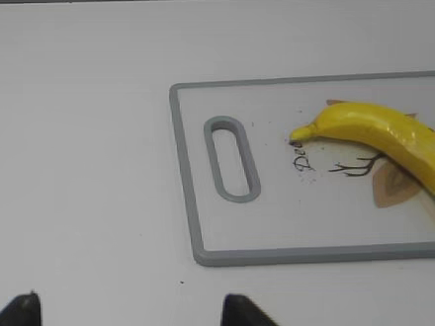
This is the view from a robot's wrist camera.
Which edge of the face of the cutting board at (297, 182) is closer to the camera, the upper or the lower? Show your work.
Normal (right, down, forward): (0.12, -0.69, -0.71)
Result: lower
